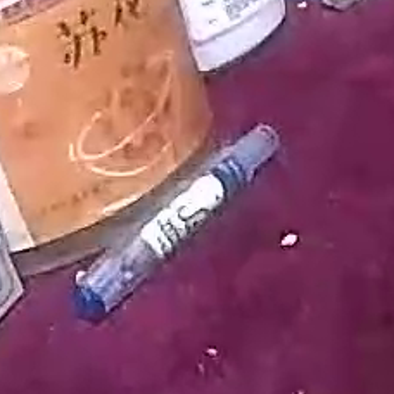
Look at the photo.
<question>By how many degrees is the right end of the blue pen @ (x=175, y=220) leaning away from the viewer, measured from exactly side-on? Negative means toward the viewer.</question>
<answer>32</answer>
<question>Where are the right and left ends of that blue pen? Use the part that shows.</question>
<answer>(x=276, y=133) and (x=79, y=313)</answer>
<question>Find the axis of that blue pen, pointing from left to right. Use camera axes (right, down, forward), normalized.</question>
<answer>[0.62, -0.56, 0.55]</answer>
